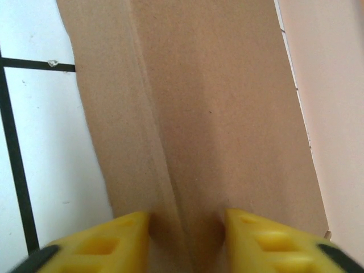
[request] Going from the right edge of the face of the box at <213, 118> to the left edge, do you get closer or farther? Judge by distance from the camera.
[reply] closer
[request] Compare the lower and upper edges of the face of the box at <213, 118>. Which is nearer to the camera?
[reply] the lower edge
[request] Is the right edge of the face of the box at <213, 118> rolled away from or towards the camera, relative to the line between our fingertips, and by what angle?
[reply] away from the camera by 44°
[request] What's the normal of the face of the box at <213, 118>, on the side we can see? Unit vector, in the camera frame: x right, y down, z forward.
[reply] (0.68, -0.17, -0.71)
